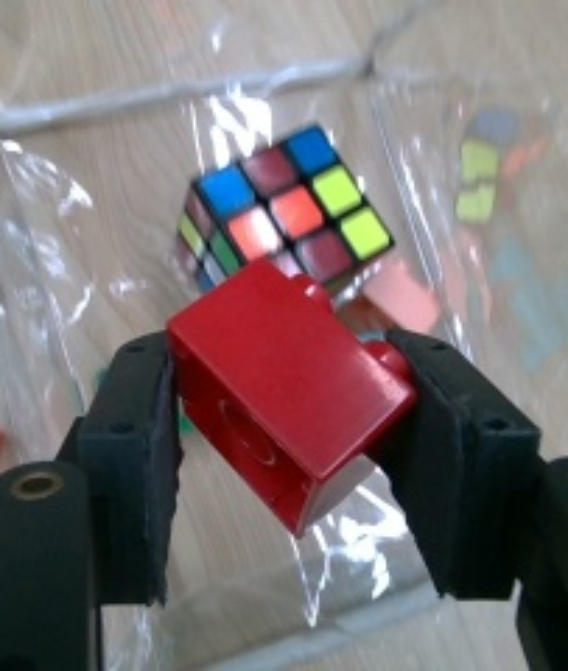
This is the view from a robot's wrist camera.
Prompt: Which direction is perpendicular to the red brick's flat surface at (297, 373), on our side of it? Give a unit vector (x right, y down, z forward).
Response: [0.09, -0.50, -0.86]

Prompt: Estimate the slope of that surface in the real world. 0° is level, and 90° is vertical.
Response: 19°

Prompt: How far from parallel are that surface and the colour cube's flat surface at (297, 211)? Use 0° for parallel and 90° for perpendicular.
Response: 21°

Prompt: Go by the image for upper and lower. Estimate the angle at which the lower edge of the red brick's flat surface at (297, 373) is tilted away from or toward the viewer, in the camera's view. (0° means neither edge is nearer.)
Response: Toward by 26°

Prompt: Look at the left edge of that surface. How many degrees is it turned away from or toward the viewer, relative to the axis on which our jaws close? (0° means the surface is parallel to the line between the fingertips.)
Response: 0°

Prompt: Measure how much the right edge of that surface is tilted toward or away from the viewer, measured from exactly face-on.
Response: Away by 7°

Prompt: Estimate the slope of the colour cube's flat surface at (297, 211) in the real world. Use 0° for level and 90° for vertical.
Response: 2°

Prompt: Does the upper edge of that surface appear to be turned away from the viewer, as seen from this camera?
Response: Yes

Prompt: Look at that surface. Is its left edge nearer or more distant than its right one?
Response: Nearer

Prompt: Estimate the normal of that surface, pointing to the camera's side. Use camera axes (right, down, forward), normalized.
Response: [0.28, -0.20, -0.94]

